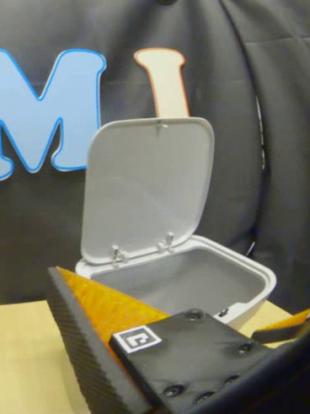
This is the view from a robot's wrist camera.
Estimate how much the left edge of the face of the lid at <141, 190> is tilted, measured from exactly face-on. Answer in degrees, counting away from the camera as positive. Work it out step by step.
Normal (right, down, forward): (0.61, 0.33, -0.72)
Result: -37
